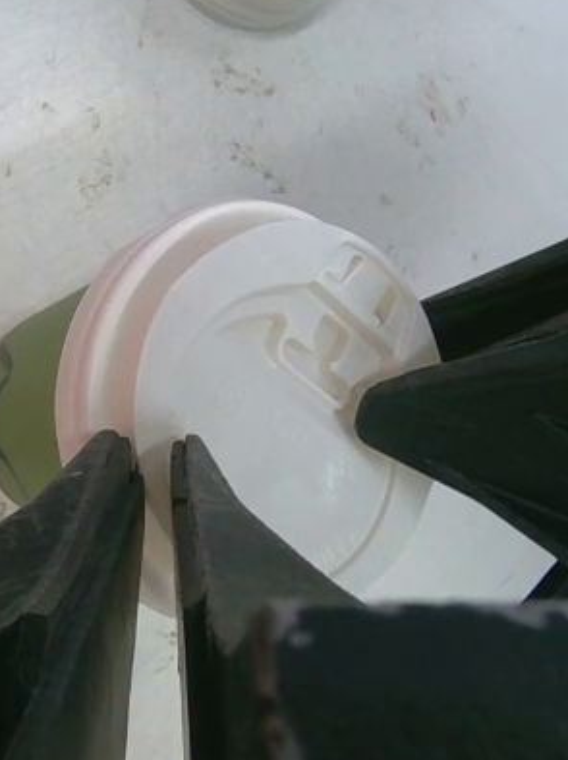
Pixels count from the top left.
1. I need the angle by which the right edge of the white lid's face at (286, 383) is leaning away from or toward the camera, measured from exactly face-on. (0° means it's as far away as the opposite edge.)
32° away from the camera
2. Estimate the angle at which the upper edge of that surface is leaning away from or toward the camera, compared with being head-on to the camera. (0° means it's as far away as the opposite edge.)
4° toward the camera
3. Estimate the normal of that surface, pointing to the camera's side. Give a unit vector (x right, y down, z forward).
(0.53, 0.06, -0.85)
